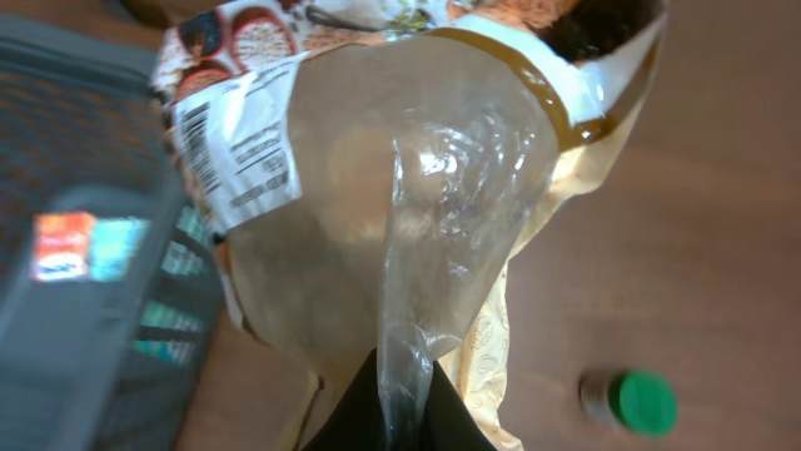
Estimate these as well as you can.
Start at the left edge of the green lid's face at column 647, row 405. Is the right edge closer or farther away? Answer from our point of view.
Farther away.

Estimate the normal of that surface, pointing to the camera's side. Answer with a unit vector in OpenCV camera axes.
x=0.10, y=-0.33, z=-0.94

